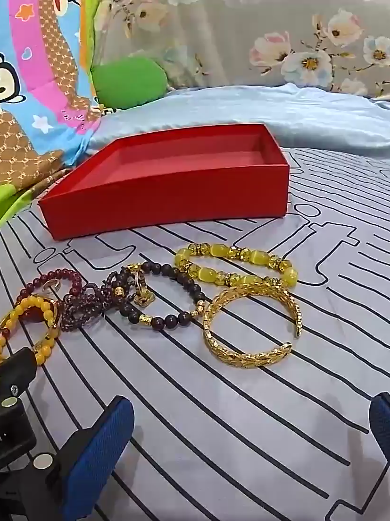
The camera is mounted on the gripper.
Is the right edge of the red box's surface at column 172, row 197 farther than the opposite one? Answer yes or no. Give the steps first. Normal (right, down, forward): (-0.10, 0.62, -0.78)
Result: No.
